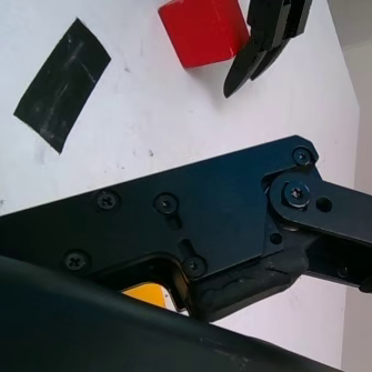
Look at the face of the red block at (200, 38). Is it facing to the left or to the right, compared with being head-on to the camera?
Left.
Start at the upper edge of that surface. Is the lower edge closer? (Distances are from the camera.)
No.
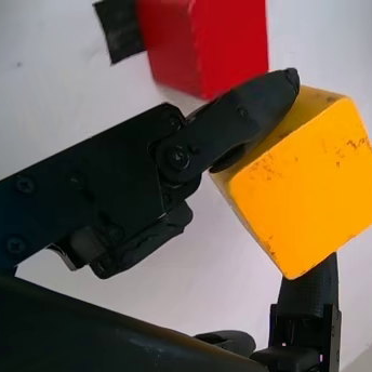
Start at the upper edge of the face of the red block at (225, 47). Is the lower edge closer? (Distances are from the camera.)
No.
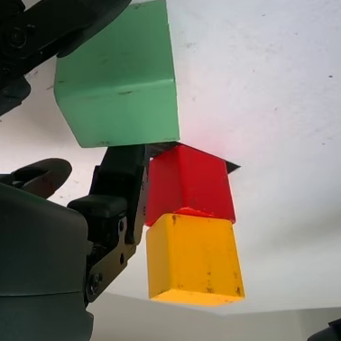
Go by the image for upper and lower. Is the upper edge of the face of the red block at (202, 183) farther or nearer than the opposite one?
Farther.
